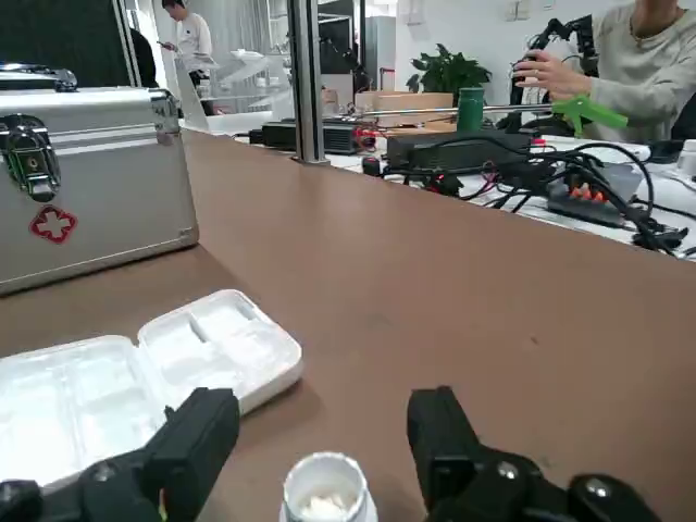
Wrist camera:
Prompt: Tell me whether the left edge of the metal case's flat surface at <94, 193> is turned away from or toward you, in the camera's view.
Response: toward

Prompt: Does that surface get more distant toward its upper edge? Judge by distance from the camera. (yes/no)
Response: no

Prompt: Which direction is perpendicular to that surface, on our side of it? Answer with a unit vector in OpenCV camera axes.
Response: x=0.62, y=0.33, z=-0.72

